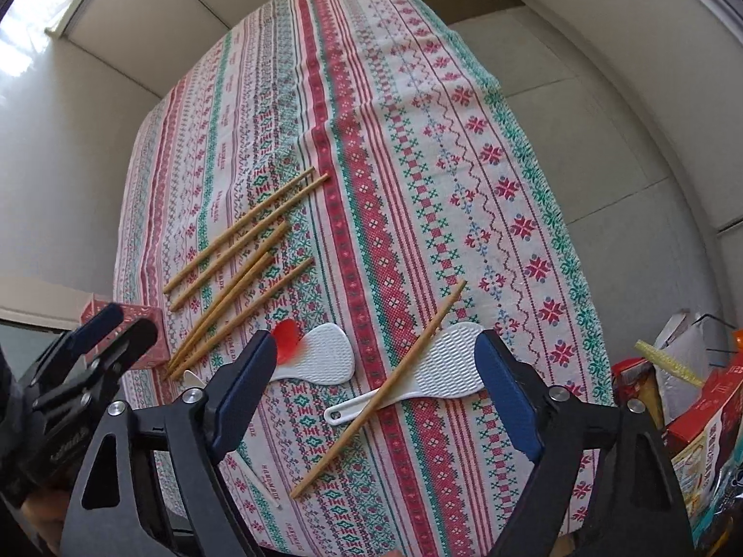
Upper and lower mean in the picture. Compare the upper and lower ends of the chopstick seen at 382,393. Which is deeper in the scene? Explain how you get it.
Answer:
Ends: lower 290,497; upper 464,279
Axis, upper to lower (right, down, forward): [-0.54, 0.83, 0.14]
Result: The lower end
